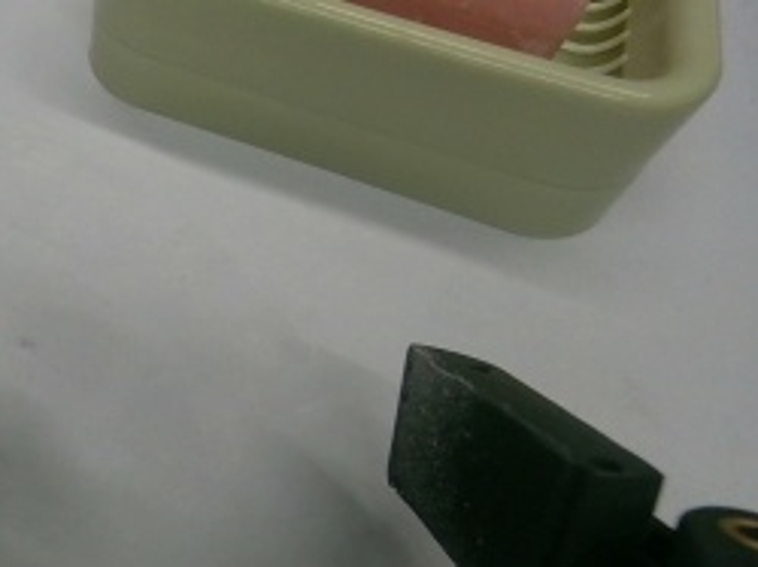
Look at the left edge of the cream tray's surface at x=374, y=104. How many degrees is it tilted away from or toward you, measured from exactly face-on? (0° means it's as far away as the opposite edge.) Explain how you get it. Normal (right, down, forward): x=-0.14, y=0.69, z=-0.71
Result: 8 degrees away
